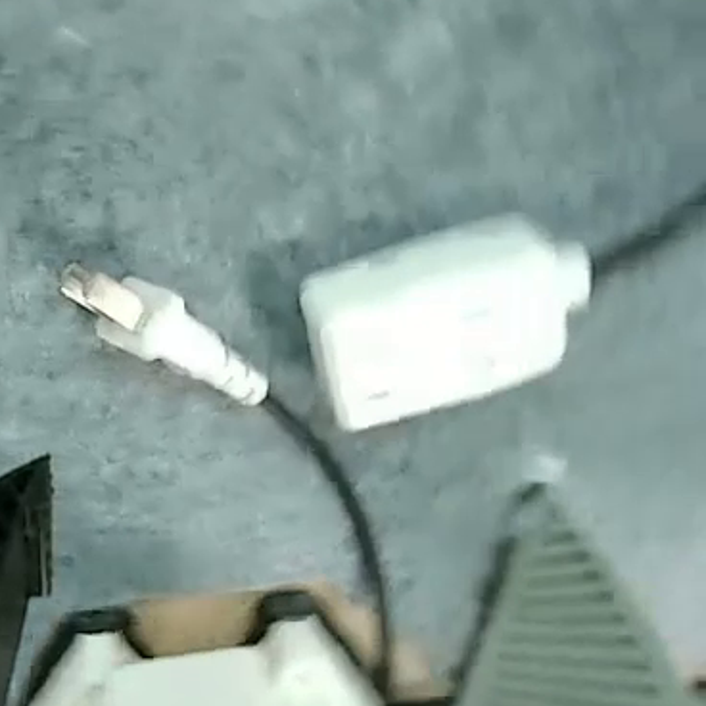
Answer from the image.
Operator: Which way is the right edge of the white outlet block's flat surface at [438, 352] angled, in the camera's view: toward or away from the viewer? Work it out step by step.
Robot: Normal (right, down, forward): (0.25, 0.49, -0.83)
Result: Away.
